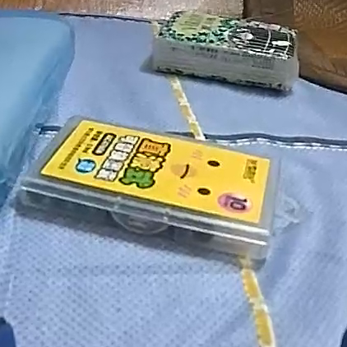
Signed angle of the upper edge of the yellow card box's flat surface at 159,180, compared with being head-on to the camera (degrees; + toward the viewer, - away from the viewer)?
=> -56
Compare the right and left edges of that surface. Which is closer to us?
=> The left edge
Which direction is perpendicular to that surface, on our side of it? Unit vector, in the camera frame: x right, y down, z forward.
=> (0.12, -0.83, -0.54)
